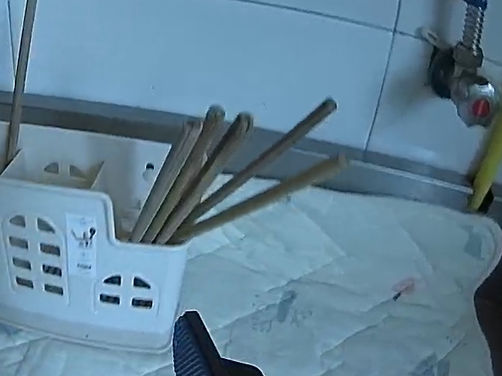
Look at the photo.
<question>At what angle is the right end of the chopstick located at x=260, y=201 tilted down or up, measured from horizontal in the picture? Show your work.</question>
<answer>Ends: right x=346, y=160; left x=172, y=240
Result: up by 25 degrees</answer>
